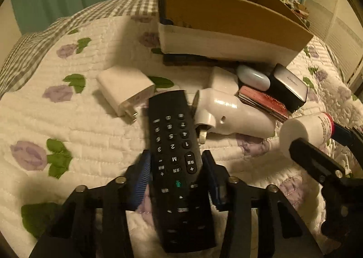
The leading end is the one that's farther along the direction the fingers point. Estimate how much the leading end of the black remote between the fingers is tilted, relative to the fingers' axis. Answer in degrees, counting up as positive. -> 46
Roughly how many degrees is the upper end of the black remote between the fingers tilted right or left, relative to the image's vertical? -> Left by 8°
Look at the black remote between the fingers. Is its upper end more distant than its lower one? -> Yes
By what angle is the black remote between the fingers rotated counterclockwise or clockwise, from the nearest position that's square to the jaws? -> Counterclockwise by 11°
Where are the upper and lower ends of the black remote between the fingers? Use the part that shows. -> (165, 91) and (189, 252)
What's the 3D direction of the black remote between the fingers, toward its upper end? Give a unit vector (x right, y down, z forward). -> x=-0.16, y=-0.90, z=0.41
